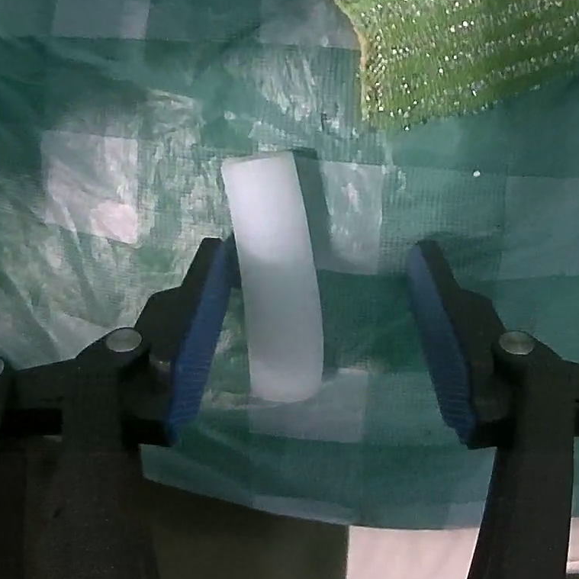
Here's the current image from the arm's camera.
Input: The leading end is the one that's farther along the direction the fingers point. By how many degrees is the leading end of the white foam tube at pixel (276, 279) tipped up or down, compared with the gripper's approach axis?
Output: 75 degrees up
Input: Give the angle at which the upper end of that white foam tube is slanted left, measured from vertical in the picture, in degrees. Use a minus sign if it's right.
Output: 9
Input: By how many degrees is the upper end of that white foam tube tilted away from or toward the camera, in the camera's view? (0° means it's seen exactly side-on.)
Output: 18 degrees toward the camera
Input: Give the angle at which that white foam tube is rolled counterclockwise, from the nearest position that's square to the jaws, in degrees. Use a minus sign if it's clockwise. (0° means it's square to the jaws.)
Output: 8
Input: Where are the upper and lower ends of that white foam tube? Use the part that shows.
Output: (257, 155) and (297, 401)
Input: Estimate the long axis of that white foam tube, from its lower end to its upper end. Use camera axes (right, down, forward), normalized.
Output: (-0.14, -0.94, -0.31)
